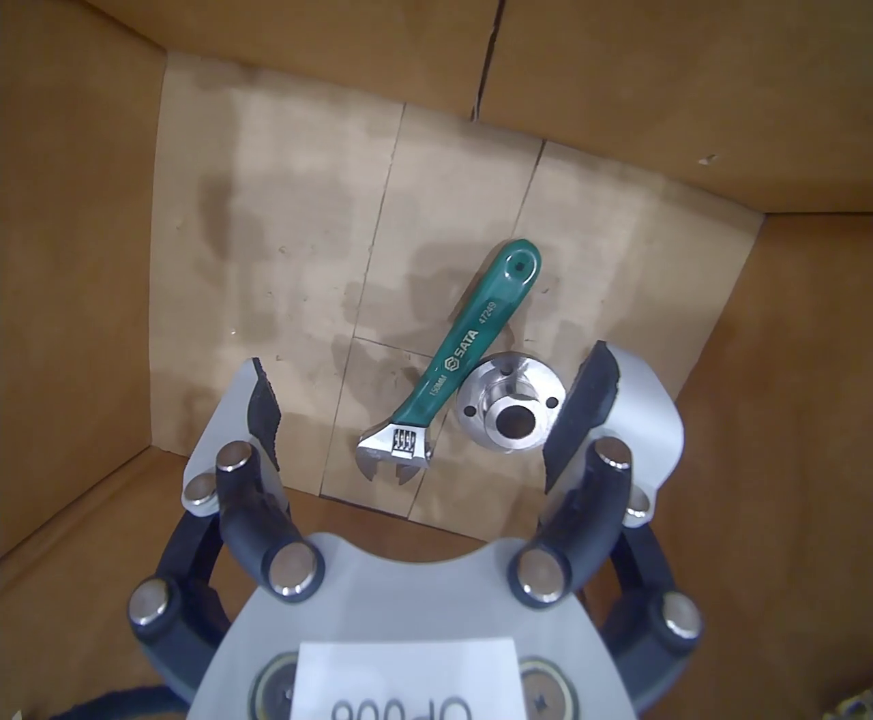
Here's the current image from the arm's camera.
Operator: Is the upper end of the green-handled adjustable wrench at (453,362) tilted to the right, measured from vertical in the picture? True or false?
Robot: true
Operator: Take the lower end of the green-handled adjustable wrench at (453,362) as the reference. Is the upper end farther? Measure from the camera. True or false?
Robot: false
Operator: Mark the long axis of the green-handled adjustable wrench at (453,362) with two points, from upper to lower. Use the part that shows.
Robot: (531,243) and (373,482)
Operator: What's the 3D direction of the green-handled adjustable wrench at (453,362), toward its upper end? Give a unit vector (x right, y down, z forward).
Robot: [0.50, -0.79, -0.36]
